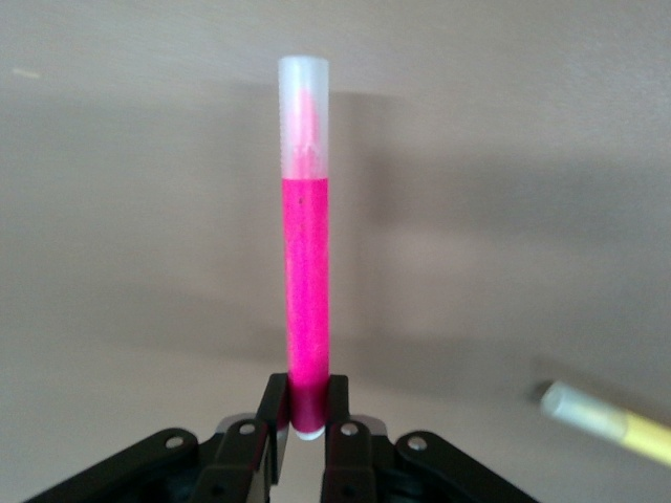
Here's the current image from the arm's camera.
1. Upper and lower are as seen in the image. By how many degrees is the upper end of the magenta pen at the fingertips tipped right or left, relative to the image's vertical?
1 degree left
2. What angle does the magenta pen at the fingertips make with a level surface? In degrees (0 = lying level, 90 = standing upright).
5 degrees
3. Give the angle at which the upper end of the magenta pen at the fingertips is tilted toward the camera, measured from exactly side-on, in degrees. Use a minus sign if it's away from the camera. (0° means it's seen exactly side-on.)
16
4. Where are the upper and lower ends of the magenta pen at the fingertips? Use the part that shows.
(302, 56) and (310, 439)
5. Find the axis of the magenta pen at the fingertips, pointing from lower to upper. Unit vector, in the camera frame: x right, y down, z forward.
(0.00, -0.97, -0.23)
